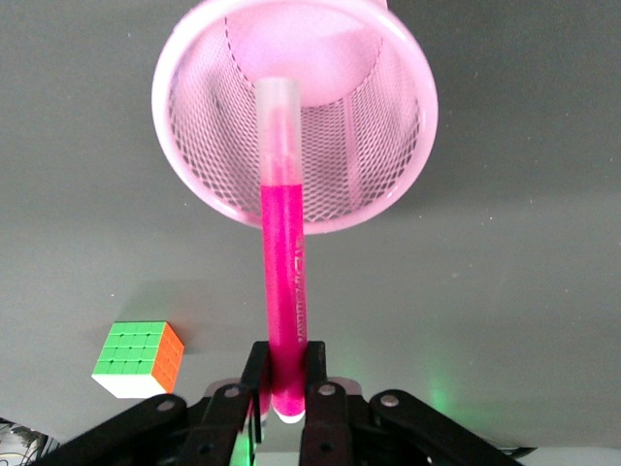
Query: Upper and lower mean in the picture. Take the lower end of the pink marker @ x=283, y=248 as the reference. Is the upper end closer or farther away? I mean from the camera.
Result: Closer.
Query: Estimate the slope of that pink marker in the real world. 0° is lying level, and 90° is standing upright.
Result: 36 degrees.
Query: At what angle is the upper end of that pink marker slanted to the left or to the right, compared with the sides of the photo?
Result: Left by 3 degrees.
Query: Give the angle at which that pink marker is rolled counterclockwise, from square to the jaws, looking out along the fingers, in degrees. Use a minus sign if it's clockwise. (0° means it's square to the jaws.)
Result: 1
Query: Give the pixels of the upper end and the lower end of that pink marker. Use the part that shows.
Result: x=276, y=78 and x=291, y=422
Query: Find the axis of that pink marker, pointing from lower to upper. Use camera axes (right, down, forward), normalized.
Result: [-0.03, -0.98, -0.18]
